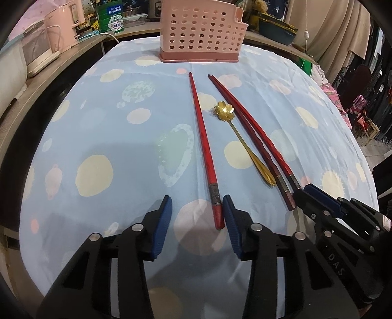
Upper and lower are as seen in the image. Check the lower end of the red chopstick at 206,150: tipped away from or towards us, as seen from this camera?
towards
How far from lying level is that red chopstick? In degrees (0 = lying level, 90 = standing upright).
0°
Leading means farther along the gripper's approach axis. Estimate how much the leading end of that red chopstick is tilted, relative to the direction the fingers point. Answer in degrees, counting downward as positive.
-45
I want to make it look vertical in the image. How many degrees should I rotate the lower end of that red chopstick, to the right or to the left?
turn it 11° left
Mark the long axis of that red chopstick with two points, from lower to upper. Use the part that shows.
220,229 and 190,72
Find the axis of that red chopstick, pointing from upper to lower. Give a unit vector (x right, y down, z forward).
x=0.13, y=0.86, z=-0.49
